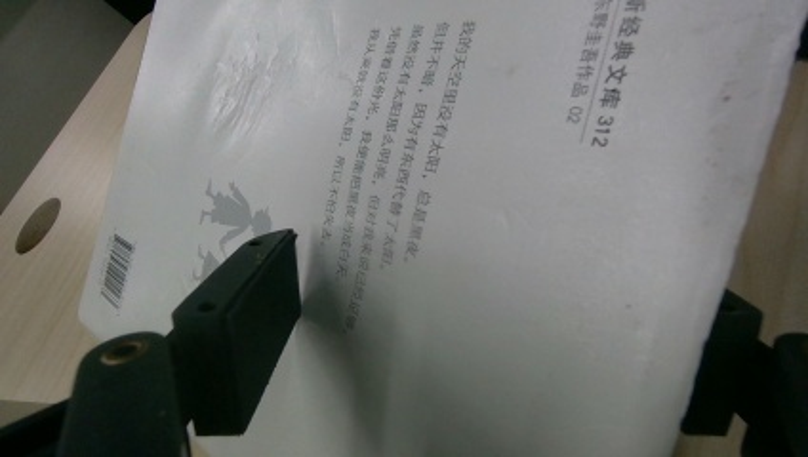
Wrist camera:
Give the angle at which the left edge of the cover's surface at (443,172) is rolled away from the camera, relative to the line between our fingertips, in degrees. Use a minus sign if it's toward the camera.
34
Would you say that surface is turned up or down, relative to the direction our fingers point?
up
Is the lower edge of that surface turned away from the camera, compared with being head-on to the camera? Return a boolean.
false
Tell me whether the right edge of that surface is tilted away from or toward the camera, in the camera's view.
toward
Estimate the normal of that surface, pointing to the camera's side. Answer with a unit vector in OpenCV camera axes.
[-0.56, -0.09, -0.83]
